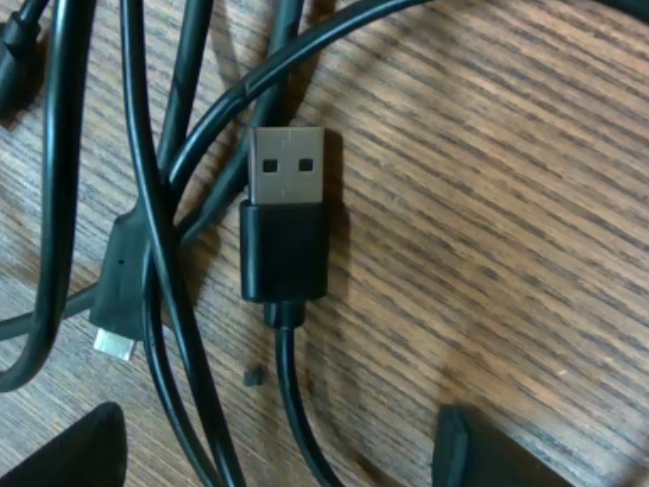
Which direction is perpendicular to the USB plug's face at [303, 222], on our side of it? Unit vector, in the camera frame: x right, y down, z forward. [0.13, 0.18, -0.97]
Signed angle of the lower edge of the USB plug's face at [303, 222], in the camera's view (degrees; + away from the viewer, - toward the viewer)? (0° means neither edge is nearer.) 8
